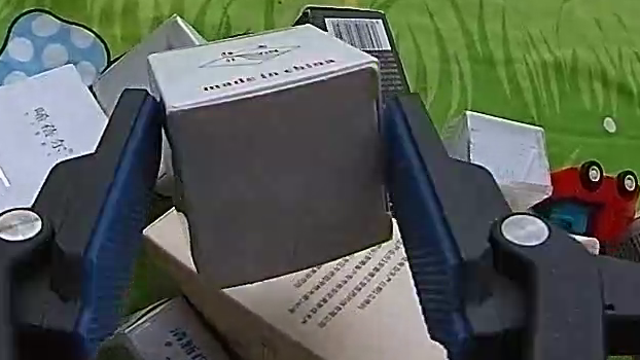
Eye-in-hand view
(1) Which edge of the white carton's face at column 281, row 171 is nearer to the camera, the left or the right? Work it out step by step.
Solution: Normal (right, down, forward): (0.25, 0.42, -0.87)
Result: left
